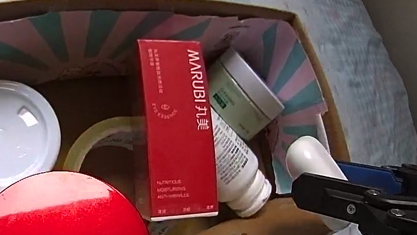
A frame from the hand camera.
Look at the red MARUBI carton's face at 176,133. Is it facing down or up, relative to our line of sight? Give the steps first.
Normal (right, down, forward): (0.42, -0.21, -0.88)
Result: Up
